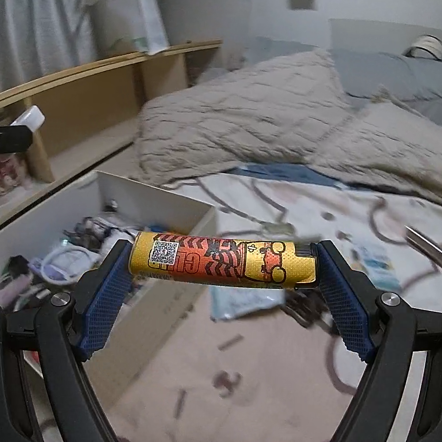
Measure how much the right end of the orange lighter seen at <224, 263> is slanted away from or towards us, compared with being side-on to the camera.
Towards by 5°
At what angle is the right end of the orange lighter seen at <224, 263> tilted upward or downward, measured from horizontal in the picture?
Down by 6°
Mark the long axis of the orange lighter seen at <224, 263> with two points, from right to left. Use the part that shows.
<319, 269> and <129, 248>
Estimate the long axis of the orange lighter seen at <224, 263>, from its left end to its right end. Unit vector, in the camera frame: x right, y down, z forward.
(0.99, 0.10, -0.10)
